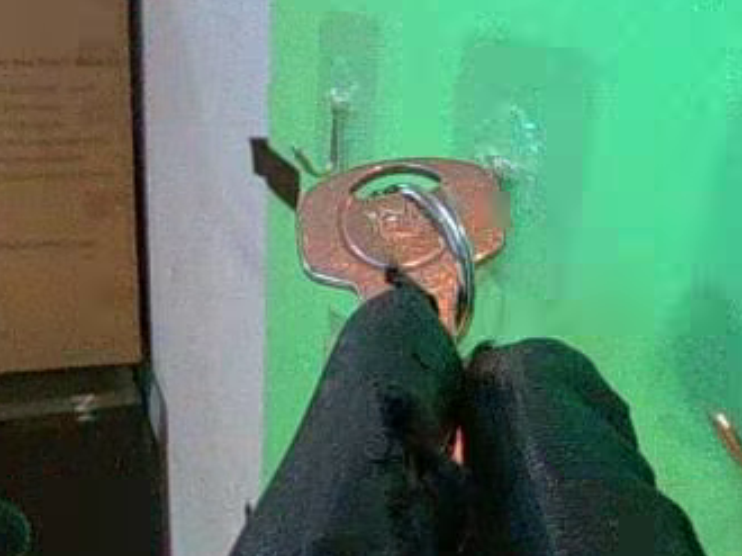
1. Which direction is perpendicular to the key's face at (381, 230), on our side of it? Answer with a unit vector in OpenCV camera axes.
x=0.03, y=-0.55, z=-0.84
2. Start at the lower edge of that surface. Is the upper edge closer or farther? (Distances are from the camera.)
farther
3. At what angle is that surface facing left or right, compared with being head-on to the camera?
right by 3 deg
